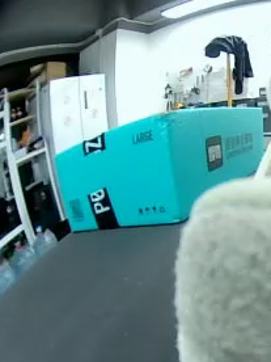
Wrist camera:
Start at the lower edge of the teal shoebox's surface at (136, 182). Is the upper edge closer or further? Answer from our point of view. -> Closer
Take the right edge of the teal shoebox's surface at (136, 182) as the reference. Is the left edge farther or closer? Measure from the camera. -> Farther
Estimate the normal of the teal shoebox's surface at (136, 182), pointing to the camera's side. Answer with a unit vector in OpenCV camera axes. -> (-0.62, 0.29, -0.73)
